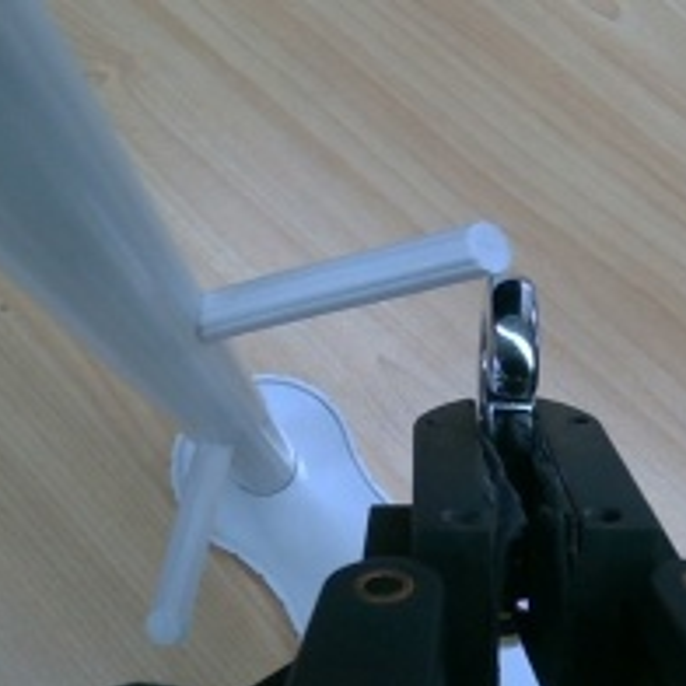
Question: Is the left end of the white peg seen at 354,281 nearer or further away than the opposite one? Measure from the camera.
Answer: further away

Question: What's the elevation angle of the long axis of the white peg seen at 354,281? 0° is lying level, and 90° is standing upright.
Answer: 32 degrees

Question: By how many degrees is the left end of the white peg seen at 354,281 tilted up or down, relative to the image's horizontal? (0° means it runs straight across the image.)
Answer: down by 13 degrees

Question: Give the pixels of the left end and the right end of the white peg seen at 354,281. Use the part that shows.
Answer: 196,318 and 509,244

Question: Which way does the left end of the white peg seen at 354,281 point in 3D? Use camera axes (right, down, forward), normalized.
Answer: (-0.81, 0.16, 0.57)

